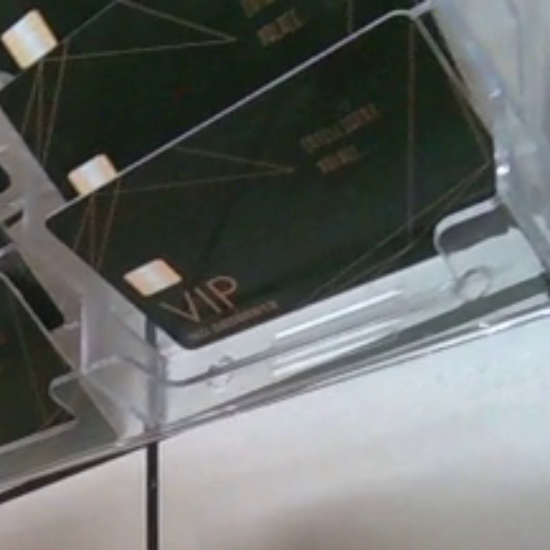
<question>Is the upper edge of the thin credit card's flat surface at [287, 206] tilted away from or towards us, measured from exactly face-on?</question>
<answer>towards</answer>
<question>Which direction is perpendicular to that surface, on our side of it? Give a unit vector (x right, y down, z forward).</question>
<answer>(-0.08, 0.76, -0.64)</answer>
